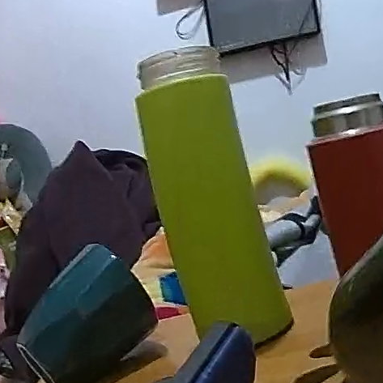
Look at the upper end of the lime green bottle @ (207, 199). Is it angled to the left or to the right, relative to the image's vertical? To the left.
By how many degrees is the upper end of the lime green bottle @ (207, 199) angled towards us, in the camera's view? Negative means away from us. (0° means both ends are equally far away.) 4
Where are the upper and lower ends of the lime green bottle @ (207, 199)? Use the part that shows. (177, 48) and (252, 346)
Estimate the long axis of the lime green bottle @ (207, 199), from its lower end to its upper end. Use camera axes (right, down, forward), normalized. x=-0.25, y=-0.97, z=-0.05
